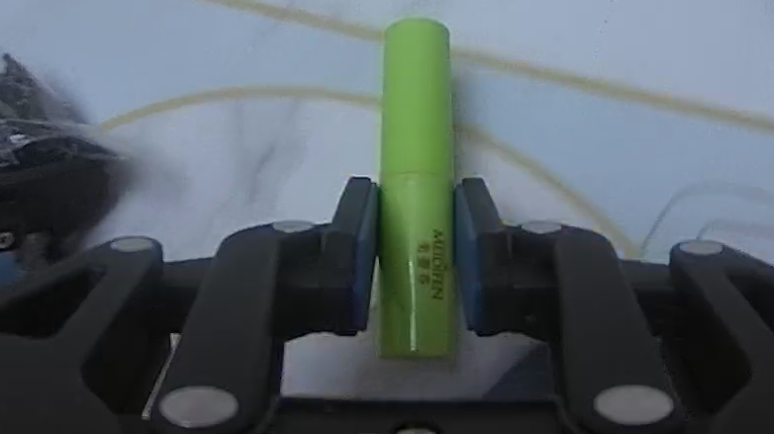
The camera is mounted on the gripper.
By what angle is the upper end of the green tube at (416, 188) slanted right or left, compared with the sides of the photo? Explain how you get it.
Ends: upper (416, 19); lower (417, 356)
Result: 0°.
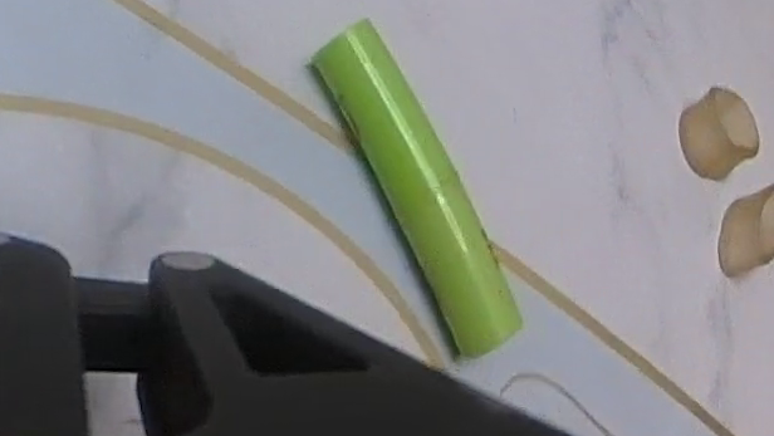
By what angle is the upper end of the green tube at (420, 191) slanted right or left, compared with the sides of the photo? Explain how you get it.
Ends: upper (335, 35); lower (493, 351)
Result: 26° left.
